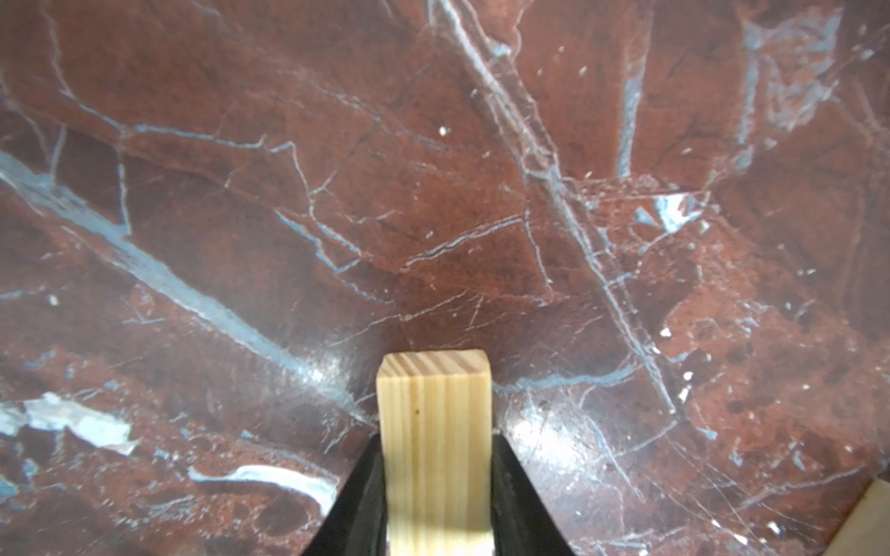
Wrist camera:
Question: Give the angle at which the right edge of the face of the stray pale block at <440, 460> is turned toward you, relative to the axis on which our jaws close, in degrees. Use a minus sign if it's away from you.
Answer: 0

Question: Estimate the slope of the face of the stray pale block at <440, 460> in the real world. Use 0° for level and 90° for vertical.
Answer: 4 deg

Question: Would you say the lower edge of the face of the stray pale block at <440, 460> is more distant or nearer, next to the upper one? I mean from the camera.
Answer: more distant

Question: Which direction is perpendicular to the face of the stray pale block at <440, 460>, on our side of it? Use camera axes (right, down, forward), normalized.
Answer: [0.02, 0.13, -0.99]

